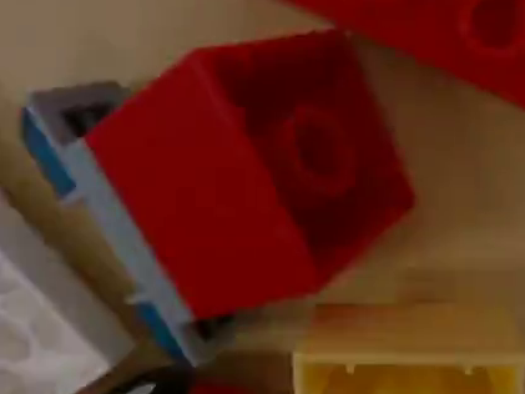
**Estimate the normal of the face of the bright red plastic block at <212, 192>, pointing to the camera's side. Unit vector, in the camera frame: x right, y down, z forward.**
(-0.55, 0.27, -0.79)

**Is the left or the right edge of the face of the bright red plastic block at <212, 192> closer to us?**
right

